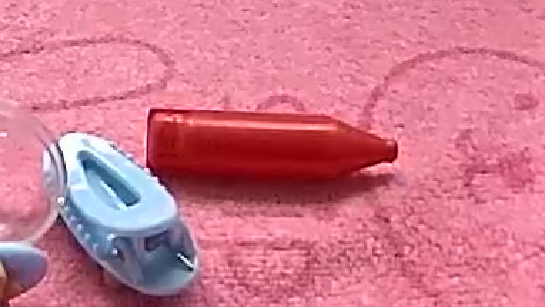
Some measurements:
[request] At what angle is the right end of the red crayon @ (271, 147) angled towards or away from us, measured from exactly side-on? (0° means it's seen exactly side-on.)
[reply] 5° away.
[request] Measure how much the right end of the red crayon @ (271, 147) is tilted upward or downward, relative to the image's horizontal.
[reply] 2° down.
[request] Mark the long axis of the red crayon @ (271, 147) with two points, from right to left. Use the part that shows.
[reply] (397, 151) and (146, 143)
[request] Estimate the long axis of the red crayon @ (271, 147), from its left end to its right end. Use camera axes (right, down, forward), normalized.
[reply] x=1.00, y=0.03, z=0.08
